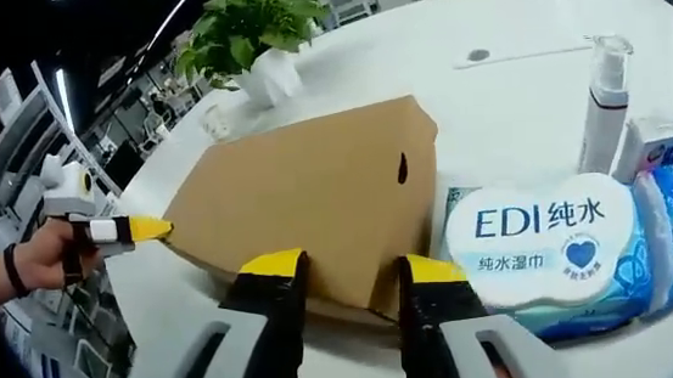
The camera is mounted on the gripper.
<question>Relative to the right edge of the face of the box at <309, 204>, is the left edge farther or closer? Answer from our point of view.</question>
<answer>Farther.</answer>
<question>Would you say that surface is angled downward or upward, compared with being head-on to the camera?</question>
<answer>Up.</answer>
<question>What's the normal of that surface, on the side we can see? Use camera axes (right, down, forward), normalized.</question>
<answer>[-0.48, -0.55, -0.68]</answer>
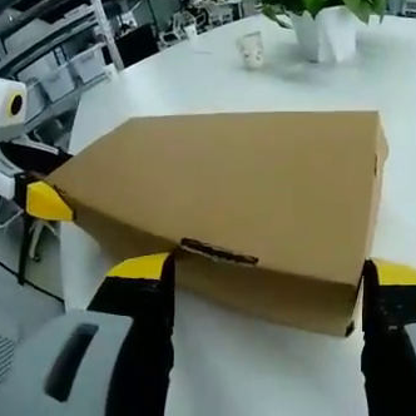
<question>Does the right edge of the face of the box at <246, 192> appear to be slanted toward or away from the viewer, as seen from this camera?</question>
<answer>Toward.</answer>
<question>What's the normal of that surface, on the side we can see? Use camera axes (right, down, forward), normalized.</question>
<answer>[-0.36, -0.68, -0.64]</answer>
